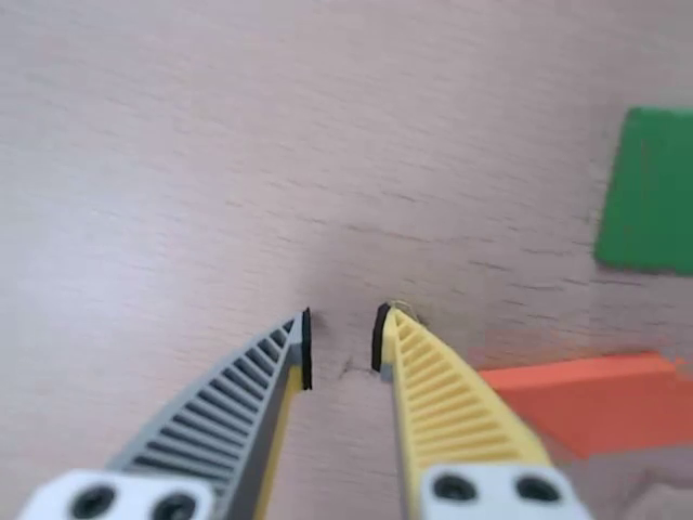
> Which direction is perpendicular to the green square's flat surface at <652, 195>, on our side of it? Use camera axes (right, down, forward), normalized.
x=-0.08, y=0.36, z=-0.93
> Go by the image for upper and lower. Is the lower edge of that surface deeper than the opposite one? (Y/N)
Y
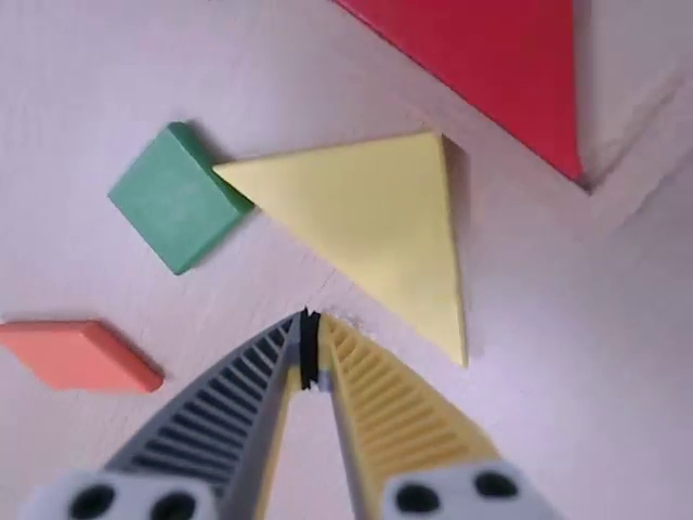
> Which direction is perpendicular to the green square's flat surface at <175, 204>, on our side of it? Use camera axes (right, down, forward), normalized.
x=-0.23, y=0.30, z=-0.93
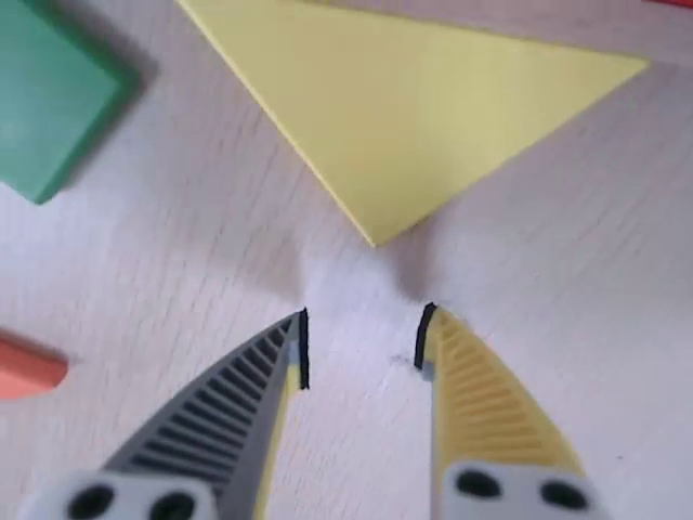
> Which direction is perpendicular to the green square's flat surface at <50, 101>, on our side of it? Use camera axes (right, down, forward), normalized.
x=0.04, y=0.43, z=-0.90
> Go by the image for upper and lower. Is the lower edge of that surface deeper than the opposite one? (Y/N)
Y
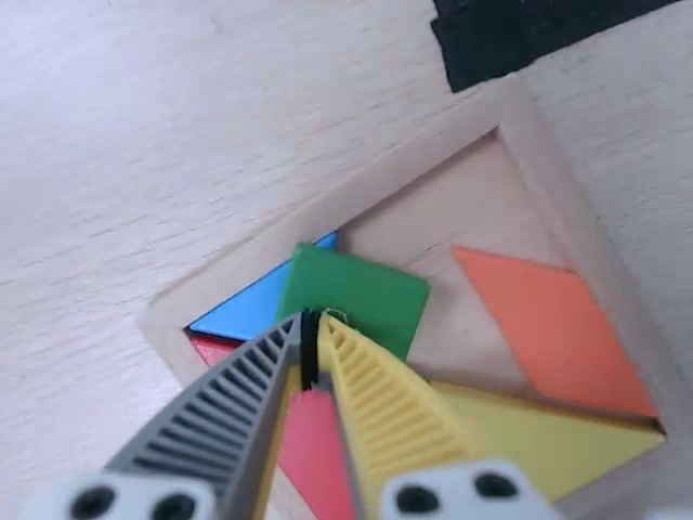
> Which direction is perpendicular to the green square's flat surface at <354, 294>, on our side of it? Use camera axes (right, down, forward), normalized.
x=0.04, y=0.19, z=-0.98
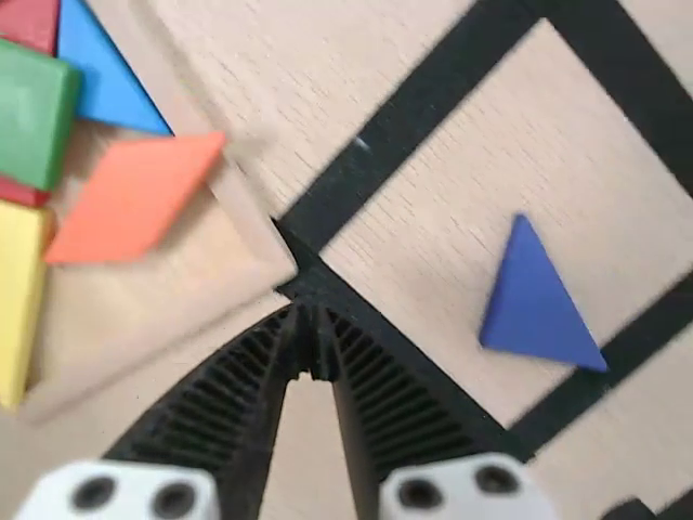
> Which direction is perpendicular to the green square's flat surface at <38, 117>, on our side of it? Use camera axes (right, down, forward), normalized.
x=0.08, y=0.31, z=-0.95
